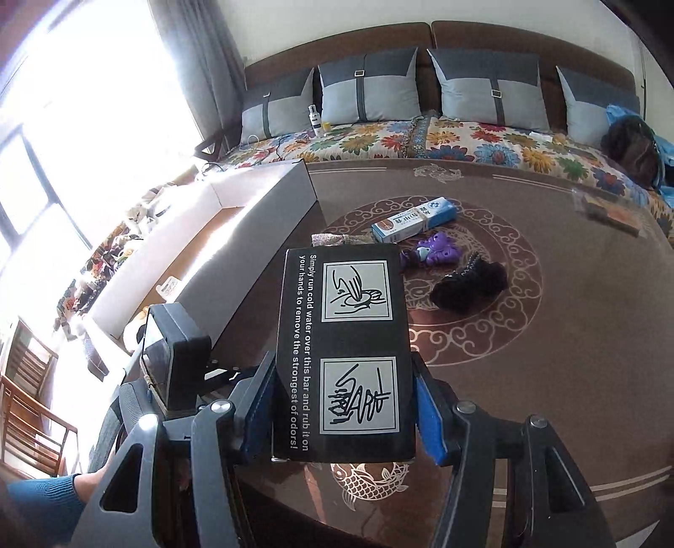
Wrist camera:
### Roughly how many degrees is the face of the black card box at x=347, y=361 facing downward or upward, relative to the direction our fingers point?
Up by 39 degrees

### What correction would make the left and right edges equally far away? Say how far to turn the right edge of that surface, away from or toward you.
Turn it away from me by 4 degrees

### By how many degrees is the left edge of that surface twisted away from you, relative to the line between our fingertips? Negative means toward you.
5

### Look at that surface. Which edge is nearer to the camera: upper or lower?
Lower

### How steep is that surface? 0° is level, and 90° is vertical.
17 degrees

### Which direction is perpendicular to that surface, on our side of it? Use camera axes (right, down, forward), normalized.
x=-0.10, y=-0.46, z=-0.88

